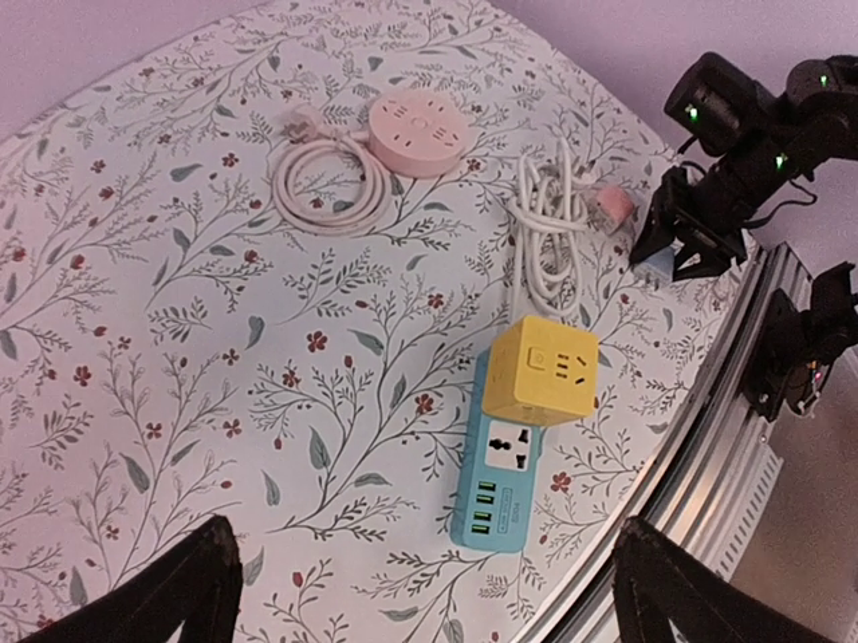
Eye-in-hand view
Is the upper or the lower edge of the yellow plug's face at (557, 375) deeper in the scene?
Upper.
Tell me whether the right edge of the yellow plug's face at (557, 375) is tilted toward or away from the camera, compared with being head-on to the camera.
Away.
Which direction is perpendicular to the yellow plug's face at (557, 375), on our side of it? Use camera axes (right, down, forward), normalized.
(0.22, -0.32, -0.92)
